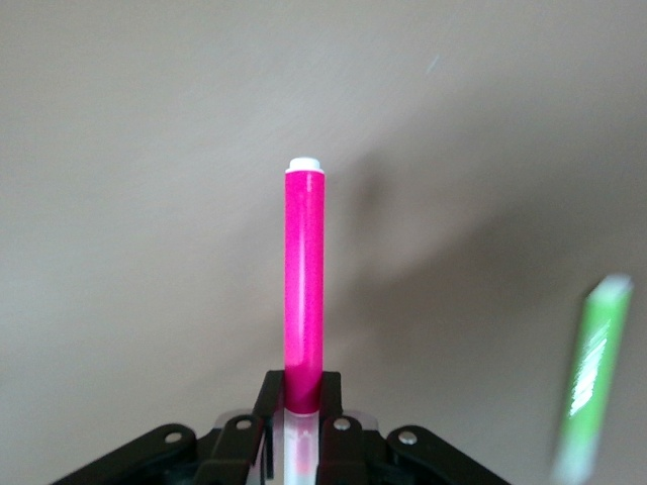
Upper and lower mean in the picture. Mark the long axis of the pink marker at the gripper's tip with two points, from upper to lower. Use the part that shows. column 305, row 158 and column 303, row 413
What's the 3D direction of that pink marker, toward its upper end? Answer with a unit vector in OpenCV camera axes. (0.01, -1.00, -0.06)
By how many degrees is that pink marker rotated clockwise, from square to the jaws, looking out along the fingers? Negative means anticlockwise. 2
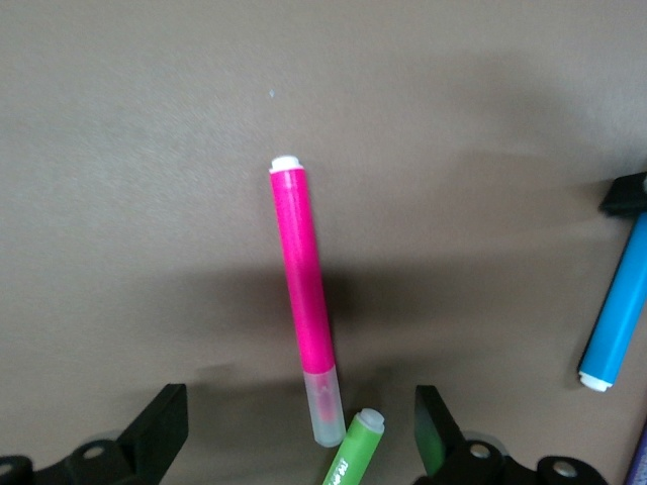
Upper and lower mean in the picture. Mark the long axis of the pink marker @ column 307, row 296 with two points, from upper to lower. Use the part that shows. column 284, row 156 and column 331, row 446
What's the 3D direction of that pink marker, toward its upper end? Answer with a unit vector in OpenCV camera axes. (-0.15, -0.98, -0.14)
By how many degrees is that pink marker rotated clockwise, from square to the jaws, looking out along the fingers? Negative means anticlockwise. -7
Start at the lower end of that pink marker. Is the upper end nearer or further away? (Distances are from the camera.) Nearer
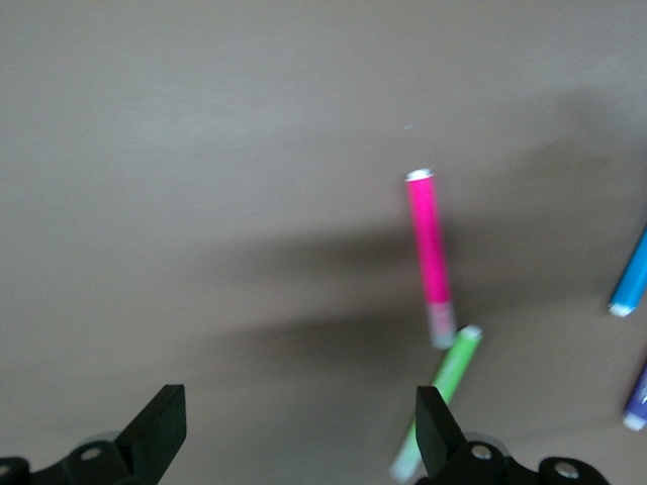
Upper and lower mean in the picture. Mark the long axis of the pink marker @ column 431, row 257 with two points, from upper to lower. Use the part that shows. column 417, row 169 and column 445, row 348
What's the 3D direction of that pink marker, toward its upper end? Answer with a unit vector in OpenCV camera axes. (-0.21, -0.95, -0.22)
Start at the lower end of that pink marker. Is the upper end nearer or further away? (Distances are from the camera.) Nearer
